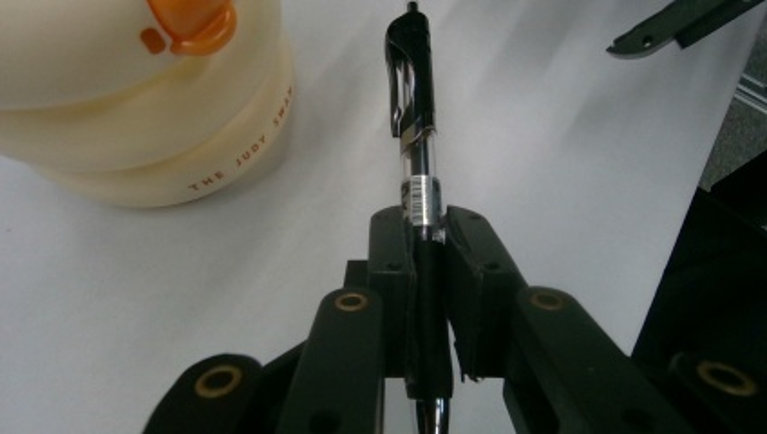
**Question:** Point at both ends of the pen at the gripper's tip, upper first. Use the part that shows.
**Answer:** (408, 2) and (436, 433)

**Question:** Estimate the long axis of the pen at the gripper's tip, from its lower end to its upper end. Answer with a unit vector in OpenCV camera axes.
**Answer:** x=-0.02, y=-0.93, z=0.37

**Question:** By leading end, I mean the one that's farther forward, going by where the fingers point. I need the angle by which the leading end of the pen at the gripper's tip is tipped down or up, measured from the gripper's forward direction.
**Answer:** up by 51°

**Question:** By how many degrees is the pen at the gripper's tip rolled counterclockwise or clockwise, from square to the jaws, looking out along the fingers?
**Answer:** counterclockwise by 2°

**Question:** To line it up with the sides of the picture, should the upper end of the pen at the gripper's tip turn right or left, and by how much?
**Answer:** turn it right by 4°

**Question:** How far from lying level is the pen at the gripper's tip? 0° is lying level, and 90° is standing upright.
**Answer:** 5°

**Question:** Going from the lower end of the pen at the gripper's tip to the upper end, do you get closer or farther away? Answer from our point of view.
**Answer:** farther away

